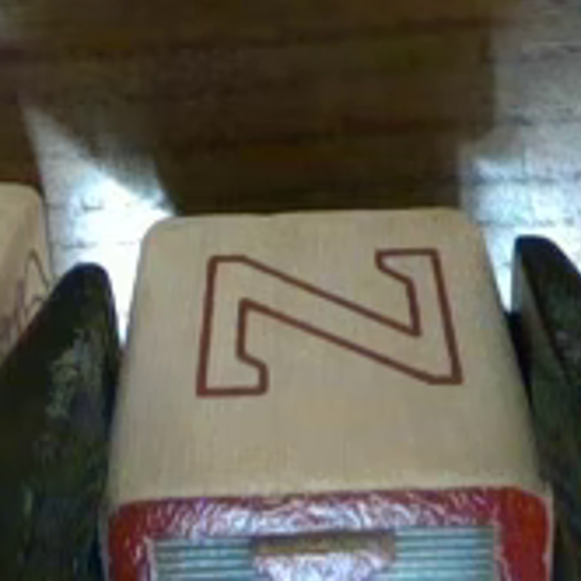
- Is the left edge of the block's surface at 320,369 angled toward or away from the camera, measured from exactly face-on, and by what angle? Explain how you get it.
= Normal (right, down, forward): (0.01, -0.69, -0.72)
Result: Toward the camera by 2 degrees
